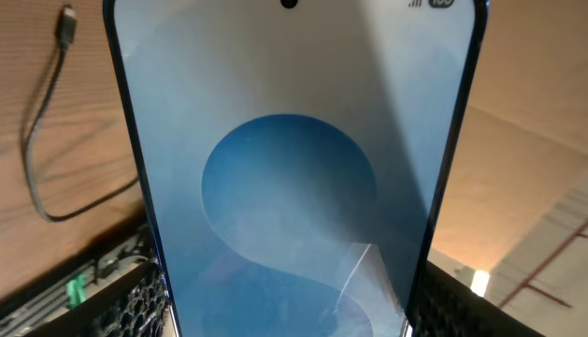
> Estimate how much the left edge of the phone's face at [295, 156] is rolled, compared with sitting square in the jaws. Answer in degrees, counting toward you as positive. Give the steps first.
Normal (right, down, forward): x=-0.07, y=0.38, z=-0.92
Line between the fingertips: x=1.00, y=0.01, z=0.01
Result: -4
